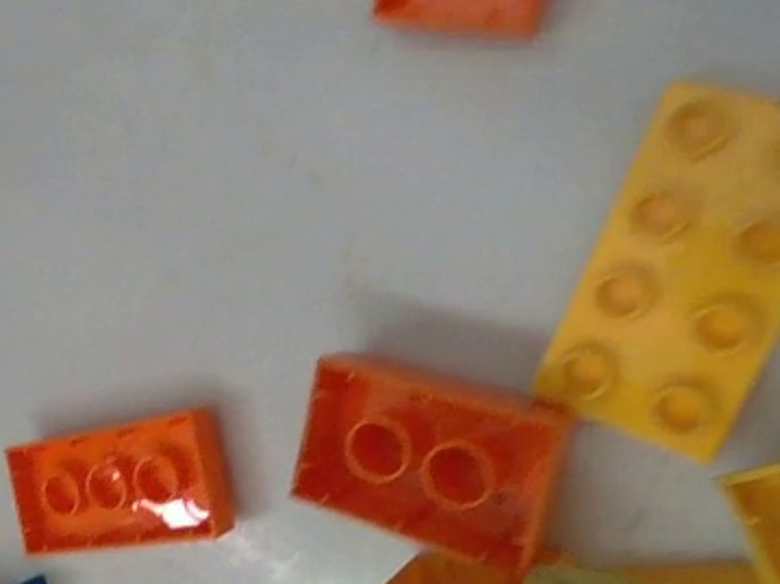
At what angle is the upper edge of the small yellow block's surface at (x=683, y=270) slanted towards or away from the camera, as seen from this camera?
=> 2 degrees away
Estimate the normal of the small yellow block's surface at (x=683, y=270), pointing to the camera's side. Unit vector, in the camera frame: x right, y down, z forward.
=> x=-0.32, y=-0.01, z=-0.95
